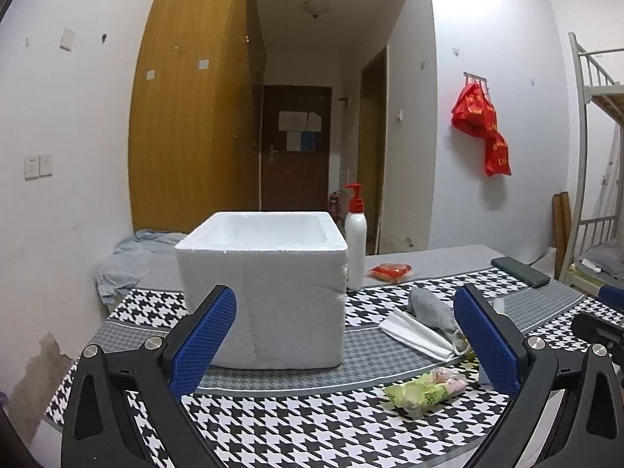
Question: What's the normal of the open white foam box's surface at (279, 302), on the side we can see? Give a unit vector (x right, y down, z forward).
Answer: (0.08, 0.29, -0.95)

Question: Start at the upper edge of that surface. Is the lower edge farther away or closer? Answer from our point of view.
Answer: Farther away

